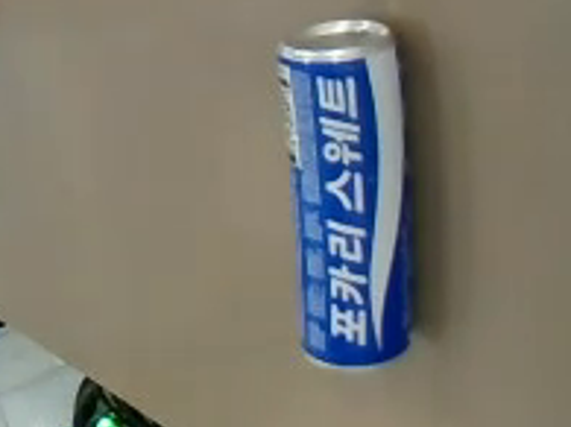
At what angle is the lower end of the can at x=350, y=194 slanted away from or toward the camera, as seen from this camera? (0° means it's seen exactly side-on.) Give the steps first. Ends: lower x=362, y=367; upper x=326, y=21
Axis, upper to lower (right, down, forward): x=0.12, y=0.93, z=0.35
Result: Away by 20 degrees.
